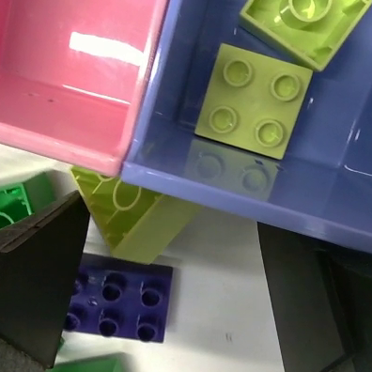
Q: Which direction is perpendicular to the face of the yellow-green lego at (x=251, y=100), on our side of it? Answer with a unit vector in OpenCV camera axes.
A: (-0.08, 0.23, -0.97)
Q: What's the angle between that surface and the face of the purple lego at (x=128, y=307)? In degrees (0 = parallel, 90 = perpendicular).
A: 4°
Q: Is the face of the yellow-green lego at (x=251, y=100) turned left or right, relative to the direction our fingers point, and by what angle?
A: left by 6°
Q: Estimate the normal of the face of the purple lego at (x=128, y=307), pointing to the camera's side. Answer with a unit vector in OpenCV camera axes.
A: (-0.05, 0.18, -0.98)
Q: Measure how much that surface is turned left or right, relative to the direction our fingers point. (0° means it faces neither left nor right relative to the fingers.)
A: left by 3°
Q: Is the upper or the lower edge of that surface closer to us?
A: upper
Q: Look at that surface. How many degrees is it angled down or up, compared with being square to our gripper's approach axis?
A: up by 45°
